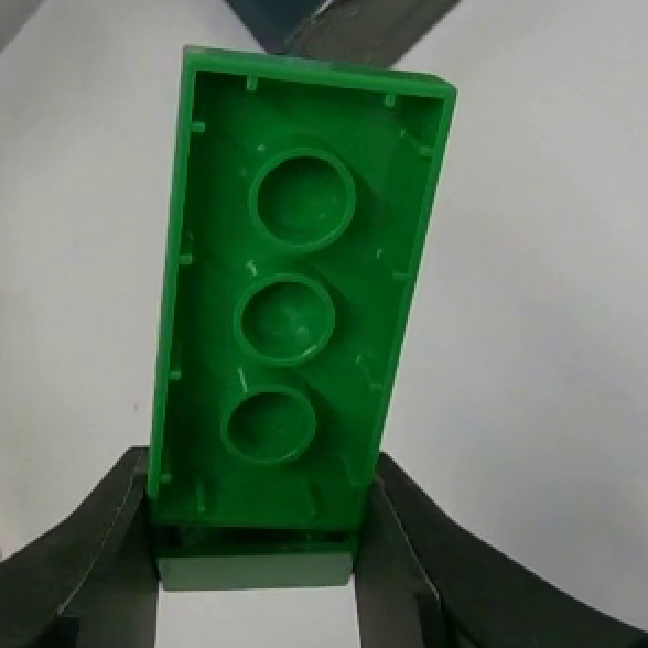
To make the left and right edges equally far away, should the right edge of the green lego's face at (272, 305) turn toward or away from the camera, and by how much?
Turn it 3 degrees toward the camera.

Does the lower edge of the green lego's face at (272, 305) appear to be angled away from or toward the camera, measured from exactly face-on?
Away from the camera.

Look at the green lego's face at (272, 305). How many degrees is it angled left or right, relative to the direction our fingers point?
3 degrees right.

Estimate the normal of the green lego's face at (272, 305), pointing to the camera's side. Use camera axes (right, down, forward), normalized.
x=0.11, y=0.33, z=-0.94

